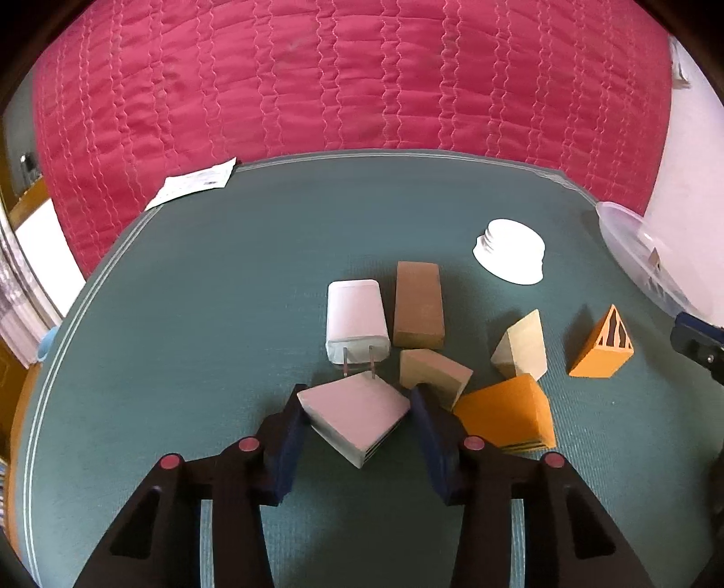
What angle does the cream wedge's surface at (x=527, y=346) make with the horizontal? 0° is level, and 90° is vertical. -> 45 deg.
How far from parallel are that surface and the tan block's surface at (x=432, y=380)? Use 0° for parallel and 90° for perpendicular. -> 59 deg.
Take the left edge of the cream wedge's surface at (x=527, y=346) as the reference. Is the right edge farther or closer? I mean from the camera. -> Farther.
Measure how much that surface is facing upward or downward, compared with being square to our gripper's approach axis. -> 15 deg up.
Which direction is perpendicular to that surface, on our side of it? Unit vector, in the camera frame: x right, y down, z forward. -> (0.30, -0.07, -0.95)
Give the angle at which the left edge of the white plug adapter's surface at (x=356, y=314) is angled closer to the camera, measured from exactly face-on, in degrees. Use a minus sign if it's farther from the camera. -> -3
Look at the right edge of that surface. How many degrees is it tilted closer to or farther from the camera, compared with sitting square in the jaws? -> 2 deg closer.
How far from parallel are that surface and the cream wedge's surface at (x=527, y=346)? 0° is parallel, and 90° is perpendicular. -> 45 deg.
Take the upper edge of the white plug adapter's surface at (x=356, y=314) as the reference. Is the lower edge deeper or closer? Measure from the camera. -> Closer.
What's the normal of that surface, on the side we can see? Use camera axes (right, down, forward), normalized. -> (-0.03, -0.72, -0.70)
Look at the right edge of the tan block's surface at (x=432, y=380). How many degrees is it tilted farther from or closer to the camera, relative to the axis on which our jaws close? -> 34 deg closer.
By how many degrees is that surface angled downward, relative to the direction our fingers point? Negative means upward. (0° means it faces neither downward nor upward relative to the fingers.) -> 16
